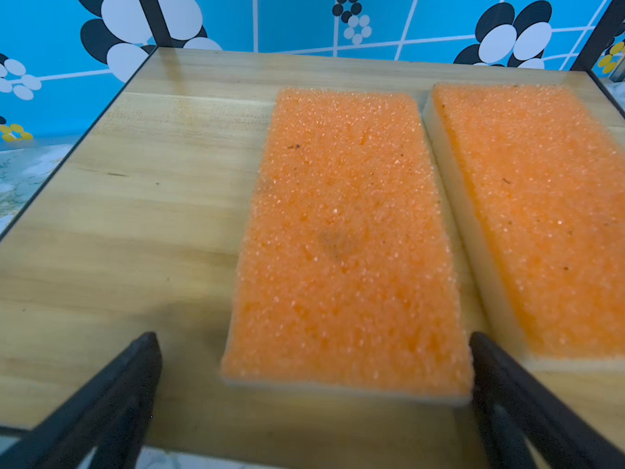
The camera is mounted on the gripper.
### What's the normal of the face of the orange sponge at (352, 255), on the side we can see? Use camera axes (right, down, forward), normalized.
(-0.01, -0.50, -0.87)

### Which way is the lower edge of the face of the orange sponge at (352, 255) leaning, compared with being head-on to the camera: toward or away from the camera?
Toward.

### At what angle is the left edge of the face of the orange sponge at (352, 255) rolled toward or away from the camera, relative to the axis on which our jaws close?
1° away.

